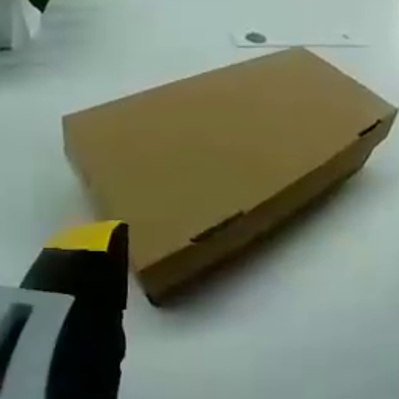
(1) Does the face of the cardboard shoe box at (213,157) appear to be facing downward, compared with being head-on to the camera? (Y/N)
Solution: N
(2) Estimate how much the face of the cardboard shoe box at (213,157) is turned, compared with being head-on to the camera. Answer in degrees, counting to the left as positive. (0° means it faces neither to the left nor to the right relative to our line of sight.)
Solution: -5
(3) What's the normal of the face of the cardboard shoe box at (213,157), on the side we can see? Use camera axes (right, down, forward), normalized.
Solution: (0.02, -0.57, -0.82)
